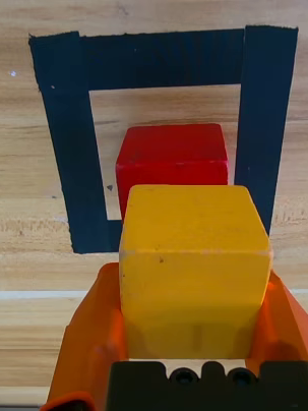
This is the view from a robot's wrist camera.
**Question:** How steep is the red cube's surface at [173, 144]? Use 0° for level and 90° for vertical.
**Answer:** 90 degrees

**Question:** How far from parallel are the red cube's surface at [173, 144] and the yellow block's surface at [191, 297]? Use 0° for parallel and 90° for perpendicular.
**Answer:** 87 degrees

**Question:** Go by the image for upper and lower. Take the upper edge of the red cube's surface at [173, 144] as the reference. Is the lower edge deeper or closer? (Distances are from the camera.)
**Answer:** closer

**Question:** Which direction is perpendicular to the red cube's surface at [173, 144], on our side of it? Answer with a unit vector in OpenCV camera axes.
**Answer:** (-0.07, -0.87, -0.49)

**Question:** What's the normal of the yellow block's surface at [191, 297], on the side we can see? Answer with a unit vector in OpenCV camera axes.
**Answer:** (-0.04, 0.45, -0.89)

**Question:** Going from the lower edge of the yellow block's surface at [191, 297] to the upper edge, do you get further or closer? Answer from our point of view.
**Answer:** closer

